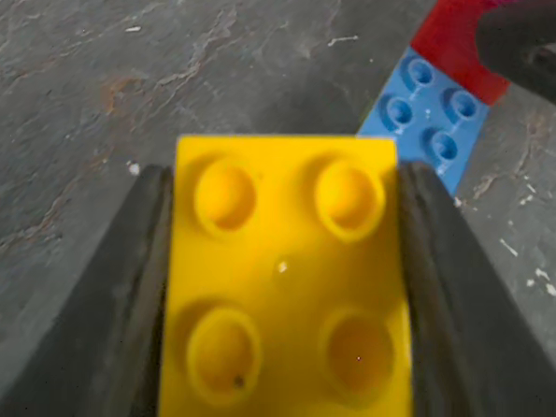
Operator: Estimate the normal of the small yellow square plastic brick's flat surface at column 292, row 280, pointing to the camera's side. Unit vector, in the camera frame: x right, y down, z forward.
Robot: (0.04, -0.12, -0.99)
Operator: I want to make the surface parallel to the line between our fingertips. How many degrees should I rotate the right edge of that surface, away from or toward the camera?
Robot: turn it toward the camera by 3 degrees
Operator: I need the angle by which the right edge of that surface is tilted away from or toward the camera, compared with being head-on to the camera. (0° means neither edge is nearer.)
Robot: away from the camera by 3 degrees
